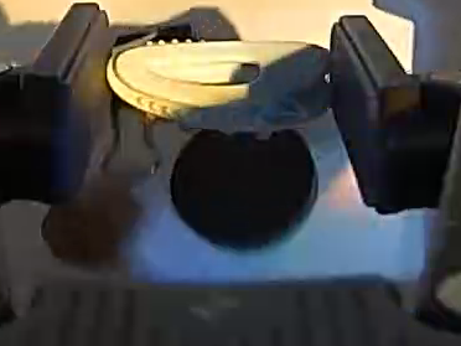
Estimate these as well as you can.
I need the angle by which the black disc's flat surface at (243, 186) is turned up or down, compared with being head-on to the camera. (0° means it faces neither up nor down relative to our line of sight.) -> 15 deg up
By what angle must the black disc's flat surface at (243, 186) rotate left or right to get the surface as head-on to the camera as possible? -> turn it 18 deg right
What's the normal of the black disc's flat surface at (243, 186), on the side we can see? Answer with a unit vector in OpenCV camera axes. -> [-0.31, -0.27, -0.91]
